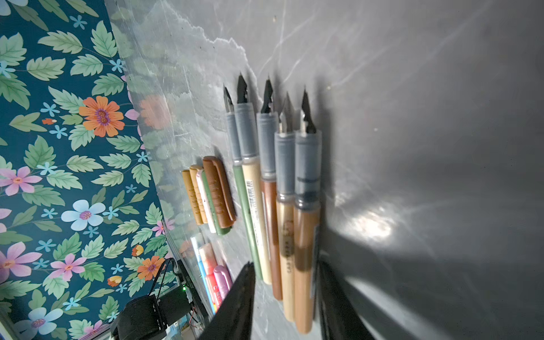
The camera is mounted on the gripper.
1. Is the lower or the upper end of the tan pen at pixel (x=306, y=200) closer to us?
Upper.
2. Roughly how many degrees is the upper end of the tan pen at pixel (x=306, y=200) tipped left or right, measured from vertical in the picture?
Right by 1 deg.
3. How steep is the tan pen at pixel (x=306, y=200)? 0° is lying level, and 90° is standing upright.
3 deg.
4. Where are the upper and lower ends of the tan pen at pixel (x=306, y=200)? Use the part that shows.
(x=308, y=89) and (x=303, y=333)
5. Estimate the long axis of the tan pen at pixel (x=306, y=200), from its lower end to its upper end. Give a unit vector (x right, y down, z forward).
[-0.03, -0.95, -0.31]
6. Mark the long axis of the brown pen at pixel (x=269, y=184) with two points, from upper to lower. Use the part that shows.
(x=263, y=79) and (x=276, y=300)
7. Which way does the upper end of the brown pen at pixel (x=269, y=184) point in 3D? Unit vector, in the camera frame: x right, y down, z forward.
[-0.06, -0.96, -0.29]
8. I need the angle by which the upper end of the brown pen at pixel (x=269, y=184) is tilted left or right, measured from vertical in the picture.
Left by 3 deg.
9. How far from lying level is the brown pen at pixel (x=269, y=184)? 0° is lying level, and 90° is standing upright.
3 deg.
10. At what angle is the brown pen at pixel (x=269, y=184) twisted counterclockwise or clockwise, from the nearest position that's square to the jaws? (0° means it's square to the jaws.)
Counterclockwise by 2 deg.
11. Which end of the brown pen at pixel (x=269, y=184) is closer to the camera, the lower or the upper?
Upper.
